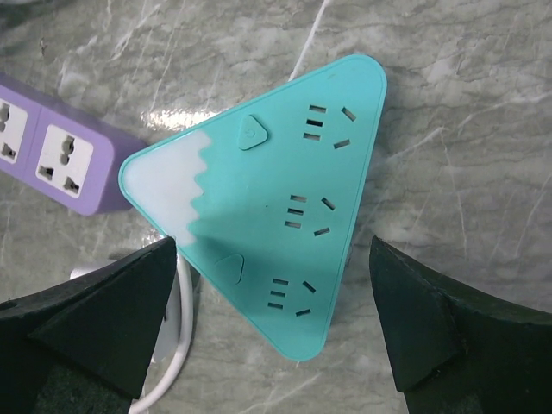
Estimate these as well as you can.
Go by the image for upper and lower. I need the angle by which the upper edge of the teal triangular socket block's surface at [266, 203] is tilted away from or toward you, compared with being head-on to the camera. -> Toward by 7°
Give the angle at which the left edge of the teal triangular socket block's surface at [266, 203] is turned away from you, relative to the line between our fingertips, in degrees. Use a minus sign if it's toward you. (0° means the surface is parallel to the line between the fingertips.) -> 1
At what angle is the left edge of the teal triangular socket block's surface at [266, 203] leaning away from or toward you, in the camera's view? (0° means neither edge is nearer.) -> Away by 5°
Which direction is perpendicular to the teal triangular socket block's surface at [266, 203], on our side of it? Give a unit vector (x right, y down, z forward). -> x=-0.06, y=0.13, z=-0.99
